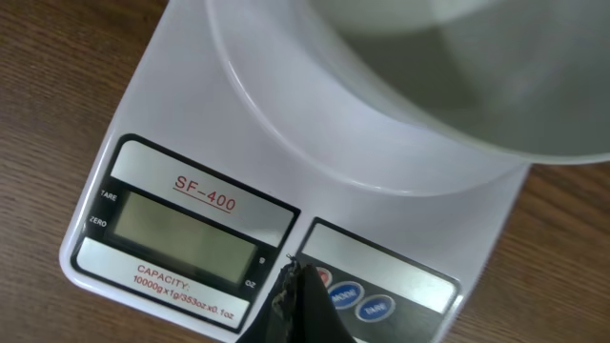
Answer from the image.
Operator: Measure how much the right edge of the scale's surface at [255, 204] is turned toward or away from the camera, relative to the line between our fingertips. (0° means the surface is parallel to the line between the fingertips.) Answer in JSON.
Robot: {"direction": "away", "degrees": 5}
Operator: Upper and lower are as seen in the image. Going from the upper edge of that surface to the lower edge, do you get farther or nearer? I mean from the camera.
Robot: farther
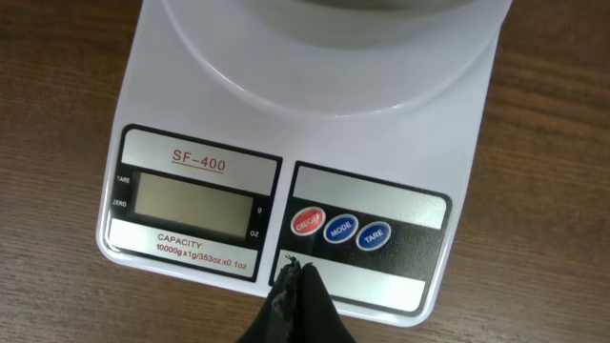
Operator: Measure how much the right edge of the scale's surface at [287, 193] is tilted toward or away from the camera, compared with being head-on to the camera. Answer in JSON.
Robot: {"direction": "toward", "degrees": 4}
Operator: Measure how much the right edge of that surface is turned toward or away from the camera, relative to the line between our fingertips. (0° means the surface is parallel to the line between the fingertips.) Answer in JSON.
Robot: {"direction": "toward", "degrees": 1}
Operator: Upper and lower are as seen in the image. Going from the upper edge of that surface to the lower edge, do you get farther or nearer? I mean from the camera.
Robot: farther
